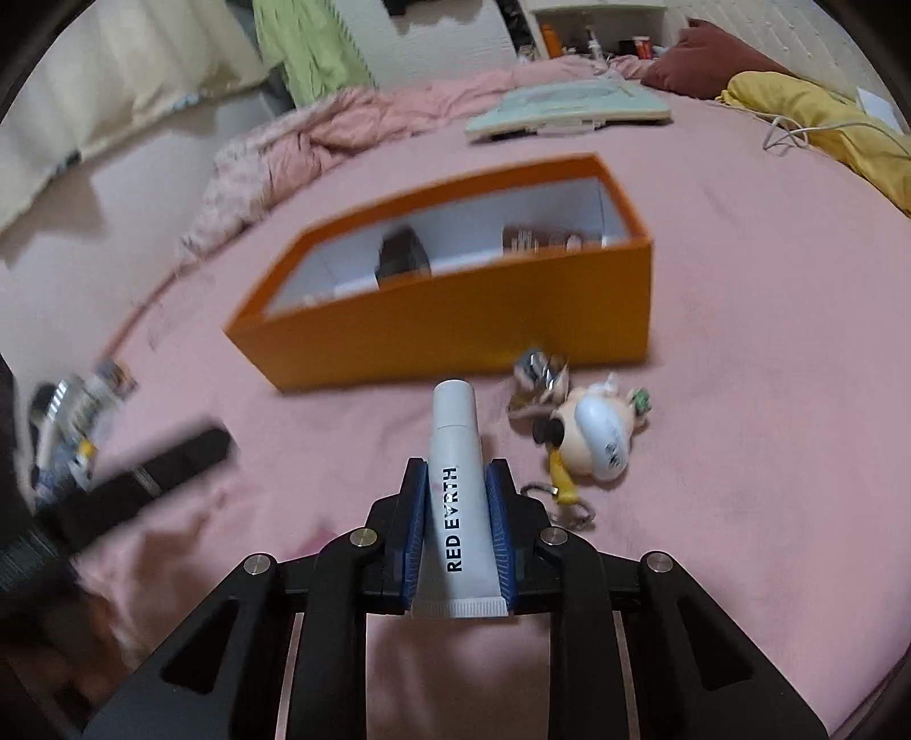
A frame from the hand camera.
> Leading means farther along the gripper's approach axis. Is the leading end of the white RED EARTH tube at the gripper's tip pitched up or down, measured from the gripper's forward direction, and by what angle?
22 deg up
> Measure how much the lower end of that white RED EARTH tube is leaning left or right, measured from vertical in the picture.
2 deg right
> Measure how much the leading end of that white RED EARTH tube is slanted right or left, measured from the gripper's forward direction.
1 deg left
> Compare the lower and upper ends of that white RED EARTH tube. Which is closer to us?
lower
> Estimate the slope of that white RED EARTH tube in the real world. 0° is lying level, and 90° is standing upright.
12 deg
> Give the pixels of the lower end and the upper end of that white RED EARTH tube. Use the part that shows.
(459,619) and (451,380)
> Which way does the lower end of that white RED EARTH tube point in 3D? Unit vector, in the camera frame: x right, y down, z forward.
x=0.03, y=0.57, z=-0.82
